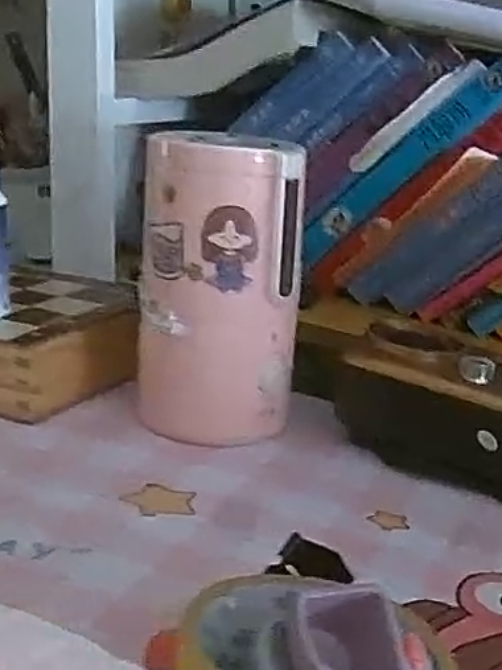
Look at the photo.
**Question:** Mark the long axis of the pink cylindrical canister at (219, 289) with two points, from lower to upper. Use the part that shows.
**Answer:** (207, 445) and (229, 134)

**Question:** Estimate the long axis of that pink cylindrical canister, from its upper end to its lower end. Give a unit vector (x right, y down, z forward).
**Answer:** [-0.10, 0.96, 0.26]

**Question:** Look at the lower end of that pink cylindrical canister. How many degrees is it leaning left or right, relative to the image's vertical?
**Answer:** 4 degrees left

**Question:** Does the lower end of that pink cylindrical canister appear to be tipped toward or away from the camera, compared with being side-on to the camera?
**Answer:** away

